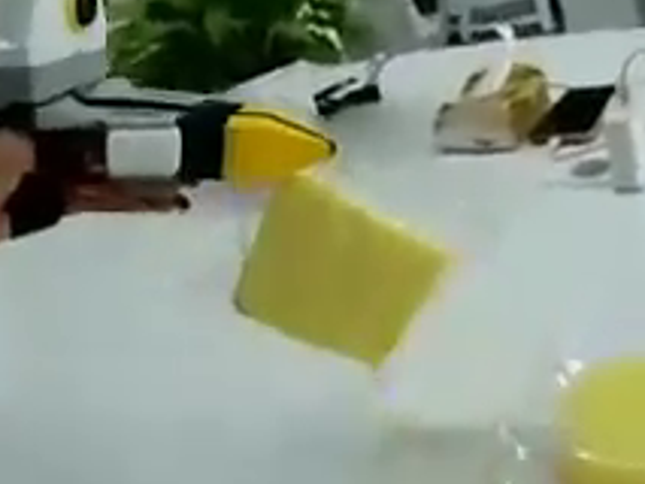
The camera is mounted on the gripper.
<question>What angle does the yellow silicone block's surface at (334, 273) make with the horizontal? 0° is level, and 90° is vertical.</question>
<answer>78°.</answer>
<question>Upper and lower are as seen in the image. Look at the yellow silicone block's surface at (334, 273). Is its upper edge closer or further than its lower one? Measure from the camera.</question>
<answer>Closer.</answer>
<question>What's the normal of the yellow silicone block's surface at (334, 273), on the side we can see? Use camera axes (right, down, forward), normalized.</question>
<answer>x=-0.06, y=0.25, z=-0.97</answer>
